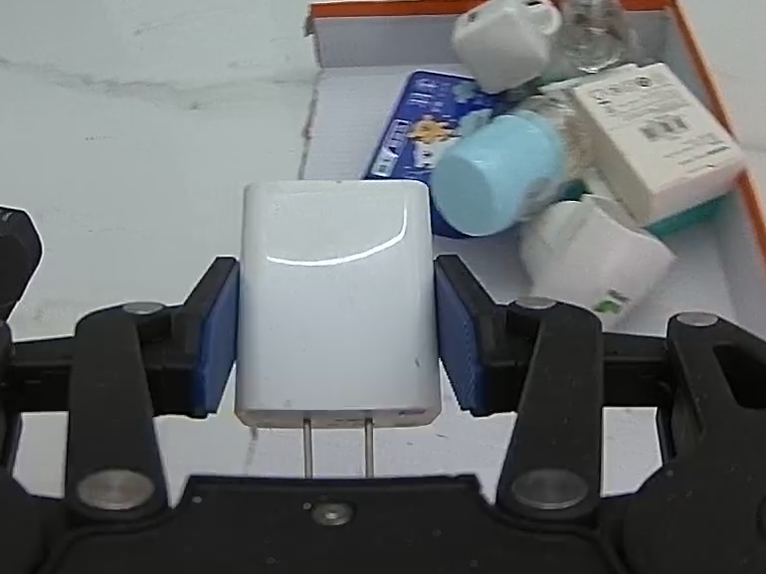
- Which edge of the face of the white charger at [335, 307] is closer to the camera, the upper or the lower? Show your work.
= Normal (right, down, forward): [0.06, -0.34, -0.94]
Result: The lower edge
